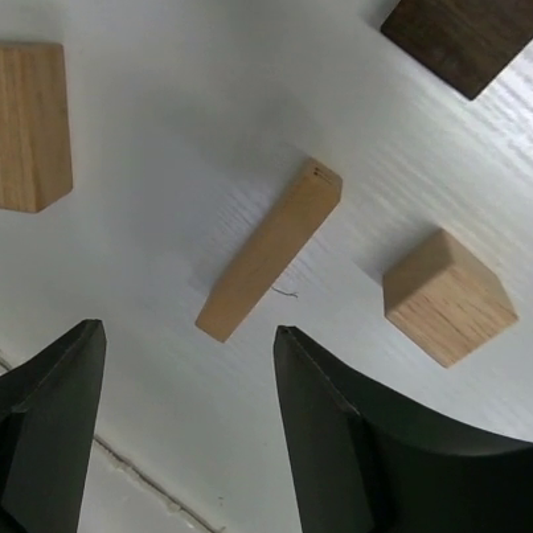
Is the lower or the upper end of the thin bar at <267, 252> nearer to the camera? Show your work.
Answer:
Ends: upper <329, 169>; lower <207, 332>
Axis, lower to upper (right, down, forward): [0.55, -0.72, -0.42]
Result: Upper.
